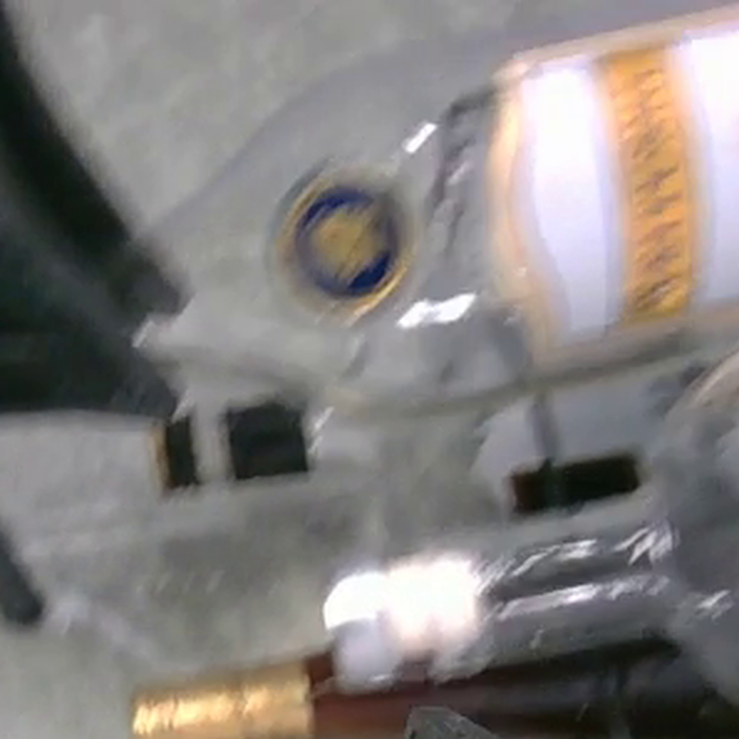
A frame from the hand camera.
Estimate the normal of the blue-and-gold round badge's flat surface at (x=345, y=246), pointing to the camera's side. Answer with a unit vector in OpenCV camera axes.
(0.01, 0.04, -1.00)
